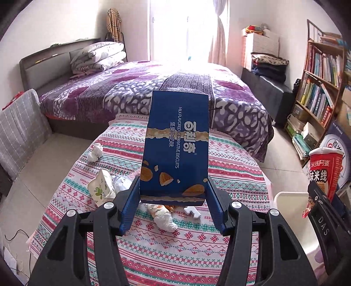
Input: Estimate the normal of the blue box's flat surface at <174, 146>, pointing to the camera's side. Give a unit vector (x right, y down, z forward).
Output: x=0.06, y=-0.24, z=-0.97
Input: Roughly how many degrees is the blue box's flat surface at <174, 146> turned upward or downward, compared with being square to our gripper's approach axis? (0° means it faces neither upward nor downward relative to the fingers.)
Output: up by 28 deg
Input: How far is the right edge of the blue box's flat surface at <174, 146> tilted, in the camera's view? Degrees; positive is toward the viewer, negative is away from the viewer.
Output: -3
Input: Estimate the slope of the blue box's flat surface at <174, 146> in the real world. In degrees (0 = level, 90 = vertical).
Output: 34 deg
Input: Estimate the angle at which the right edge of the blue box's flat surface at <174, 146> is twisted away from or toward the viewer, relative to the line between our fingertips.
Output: away by 1 deg
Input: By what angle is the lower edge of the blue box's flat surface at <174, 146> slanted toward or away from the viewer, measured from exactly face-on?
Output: toward by 12 deg
